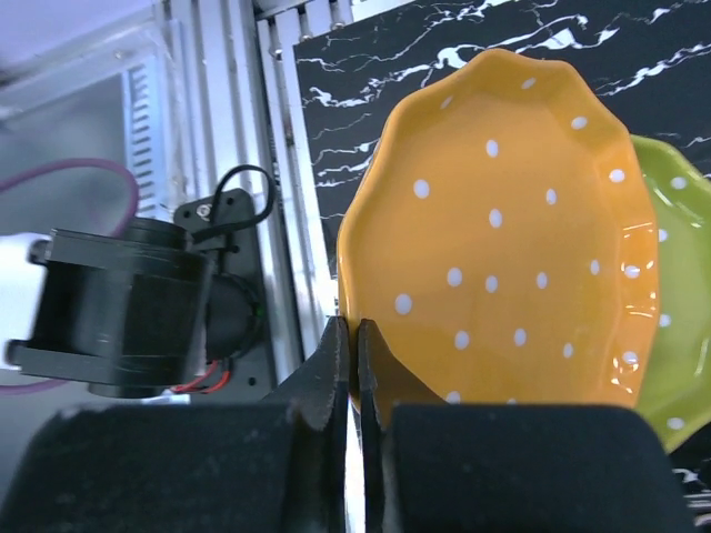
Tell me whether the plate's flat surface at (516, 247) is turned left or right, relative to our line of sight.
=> Right.
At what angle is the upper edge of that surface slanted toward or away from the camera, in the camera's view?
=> Away by 6°.
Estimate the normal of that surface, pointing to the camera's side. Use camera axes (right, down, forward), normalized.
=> (0.38, -0.04, -0.92)
